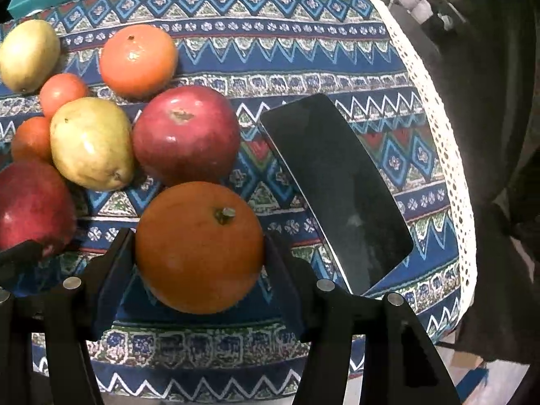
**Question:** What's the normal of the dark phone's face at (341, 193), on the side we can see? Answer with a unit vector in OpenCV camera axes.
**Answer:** [0.19, -0.26, -0.95]

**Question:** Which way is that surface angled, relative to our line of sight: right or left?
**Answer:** Right

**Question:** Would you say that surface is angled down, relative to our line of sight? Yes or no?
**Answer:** No

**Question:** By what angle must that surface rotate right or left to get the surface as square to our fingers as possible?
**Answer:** Turn it right by 5°

